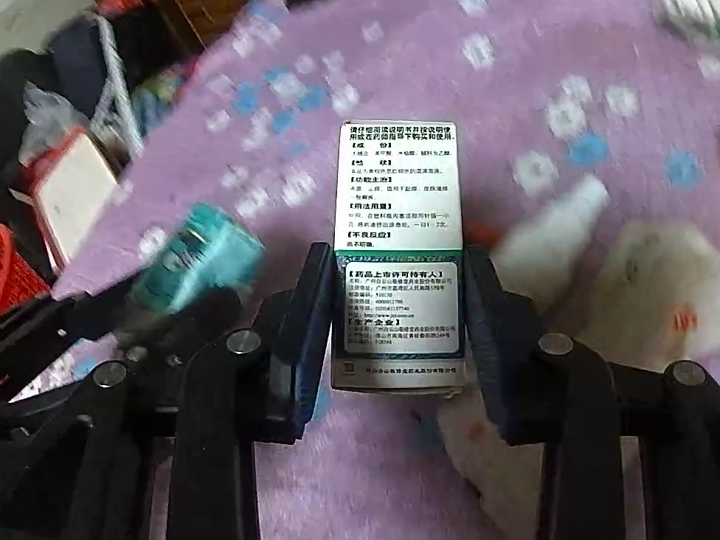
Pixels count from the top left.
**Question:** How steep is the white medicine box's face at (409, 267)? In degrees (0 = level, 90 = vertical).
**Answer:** 28 degrees

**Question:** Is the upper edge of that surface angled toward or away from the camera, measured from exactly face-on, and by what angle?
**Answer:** away by 8 degrees

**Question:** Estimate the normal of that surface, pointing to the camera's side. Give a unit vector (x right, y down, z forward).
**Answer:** [-0.09, -0.14, -0.99]

